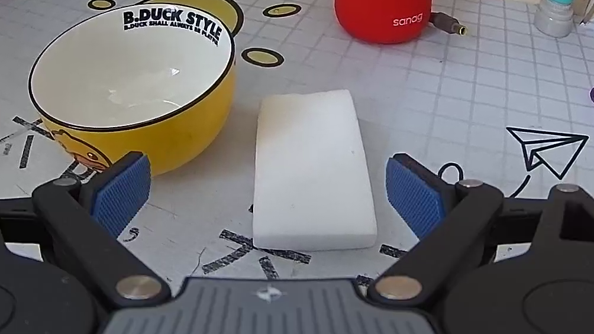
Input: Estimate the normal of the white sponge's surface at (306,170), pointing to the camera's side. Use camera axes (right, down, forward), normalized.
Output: x=-0.07, y=-0.60, z=-0.80
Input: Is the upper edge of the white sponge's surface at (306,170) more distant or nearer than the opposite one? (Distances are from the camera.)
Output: more distant
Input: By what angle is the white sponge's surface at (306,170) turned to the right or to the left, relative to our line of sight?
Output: left by 4°
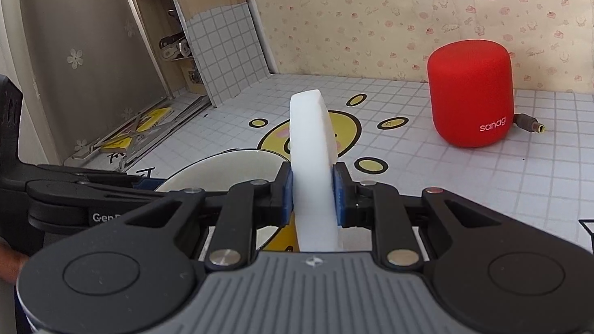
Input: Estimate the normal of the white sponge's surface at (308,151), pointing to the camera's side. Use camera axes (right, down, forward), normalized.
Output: x=-0.16, y=-0.52, z=-0.84
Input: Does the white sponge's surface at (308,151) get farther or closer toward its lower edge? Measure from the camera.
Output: closer
